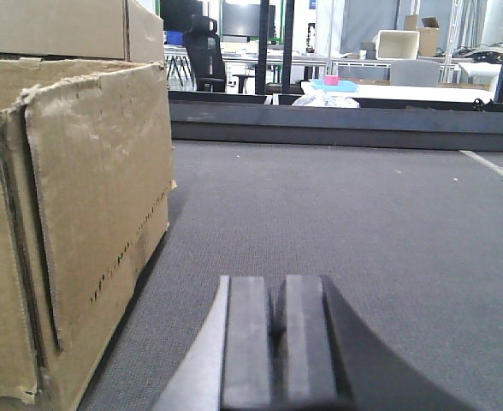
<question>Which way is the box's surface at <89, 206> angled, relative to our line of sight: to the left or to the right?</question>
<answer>To the right.</answer>
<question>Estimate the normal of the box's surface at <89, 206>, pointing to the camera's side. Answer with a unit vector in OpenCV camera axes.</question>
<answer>(1.00, 0.06, 0.00)</answer>
